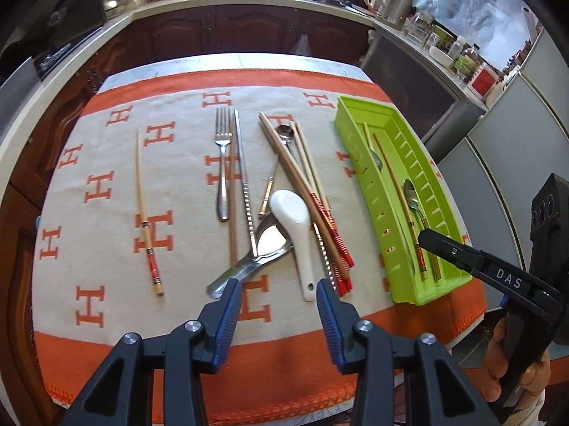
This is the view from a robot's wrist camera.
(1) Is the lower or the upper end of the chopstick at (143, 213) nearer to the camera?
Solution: lower
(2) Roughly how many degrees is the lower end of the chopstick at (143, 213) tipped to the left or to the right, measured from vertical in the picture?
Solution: 8° right
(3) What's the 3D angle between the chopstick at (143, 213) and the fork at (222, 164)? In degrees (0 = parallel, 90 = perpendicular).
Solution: 16°
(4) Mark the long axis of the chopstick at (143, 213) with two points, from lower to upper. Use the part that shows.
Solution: (161, 295) and (138, 129)
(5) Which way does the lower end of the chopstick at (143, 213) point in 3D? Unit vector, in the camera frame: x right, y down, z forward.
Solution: [0.42, 0.83, -0.36]
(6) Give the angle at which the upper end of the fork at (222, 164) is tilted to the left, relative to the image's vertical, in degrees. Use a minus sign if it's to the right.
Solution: -1
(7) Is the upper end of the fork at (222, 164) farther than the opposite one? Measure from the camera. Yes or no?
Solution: yes
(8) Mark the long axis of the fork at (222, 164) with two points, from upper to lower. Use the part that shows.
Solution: (224, 107) and (223, 222)
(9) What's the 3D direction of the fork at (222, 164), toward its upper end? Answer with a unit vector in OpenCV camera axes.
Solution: [-0.15, -0.89, 0.43]
